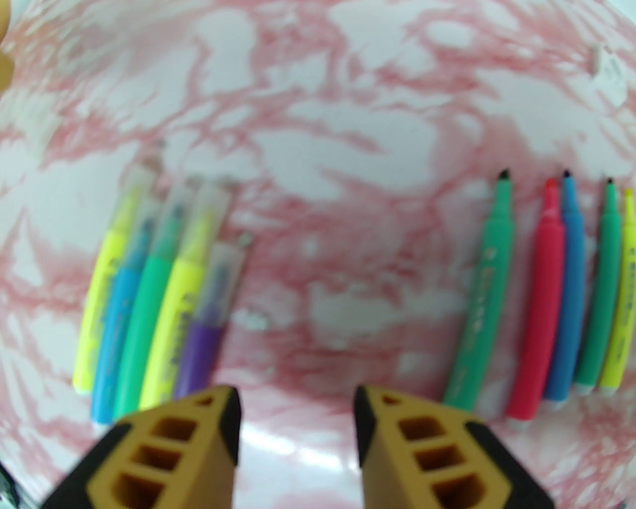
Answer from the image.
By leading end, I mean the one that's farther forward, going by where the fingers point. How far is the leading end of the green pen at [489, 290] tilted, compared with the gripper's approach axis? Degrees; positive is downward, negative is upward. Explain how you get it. Ends: upper [503, 169]; lower [456, 408]
Axis, lower to upper (right, down, forward): (0.25, -0.96, 0.11)
Fingers: (-0.05, -0.50, 0.87)
Result: -55
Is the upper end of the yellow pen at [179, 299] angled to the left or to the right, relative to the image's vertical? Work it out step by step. Ends: upper [216, 185]; lower [152, 413]
Result: Right.
